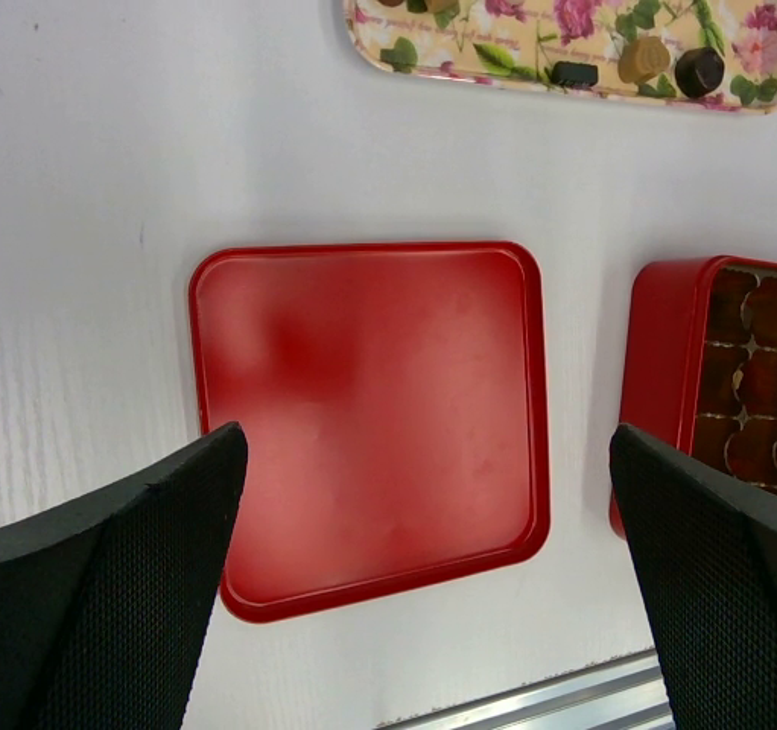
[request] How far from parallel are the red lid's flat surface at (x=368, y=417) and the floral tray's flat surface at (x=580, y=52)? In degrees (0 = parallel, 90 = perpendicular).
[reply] 2 degrees
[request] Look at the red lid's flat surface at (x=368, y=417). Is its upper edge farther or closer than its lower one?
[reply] closer
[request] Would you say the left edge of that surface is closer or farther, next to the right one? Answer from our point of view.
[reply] closer
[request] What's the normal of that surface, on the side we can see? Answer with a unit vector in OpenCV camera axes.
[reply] [0.29, 0.09, -0.95]
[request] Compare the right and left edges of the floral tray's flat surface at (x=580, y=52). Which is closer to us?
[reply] left
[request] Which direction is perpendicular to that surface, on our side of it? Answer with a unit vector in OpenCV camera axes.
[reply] [0.29, 0.12, -0.95]
